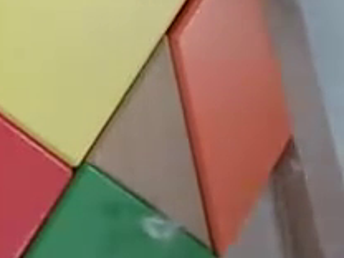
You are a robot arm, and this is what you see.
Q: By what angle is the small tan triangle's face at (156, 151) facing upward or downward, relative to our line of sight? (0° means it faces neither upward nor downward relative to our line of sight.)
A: upward by 1°
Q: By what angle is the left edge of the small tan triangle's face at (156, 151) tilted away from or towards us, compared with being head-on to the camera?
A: towards us by 29°
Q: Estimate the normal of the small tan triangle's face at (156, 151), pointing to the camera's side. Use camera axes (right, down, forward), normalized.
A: x=0.51, y=-0.04, z=-0.86
